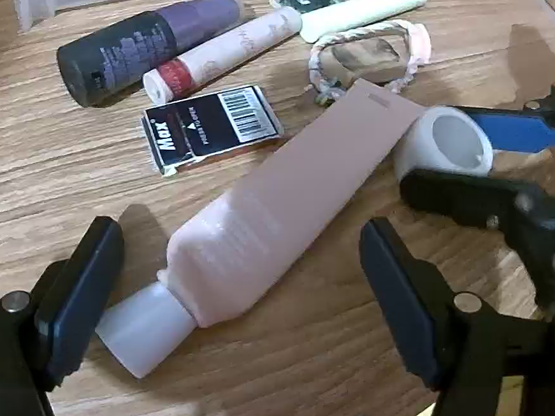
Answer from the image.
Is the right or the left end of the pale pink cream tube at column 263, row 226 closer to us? The left end.
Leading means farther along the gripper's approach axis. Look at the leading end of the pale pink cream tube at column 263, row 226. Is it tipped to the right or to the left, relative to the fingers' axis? Right.
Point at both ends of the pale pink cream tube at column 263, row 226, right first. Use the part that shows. column 402, row 85 and column 113, row 355
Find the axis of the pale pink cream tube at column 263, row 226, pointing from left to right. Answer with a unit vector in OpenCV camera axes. x=0.66, y=-0.63, z=0.42
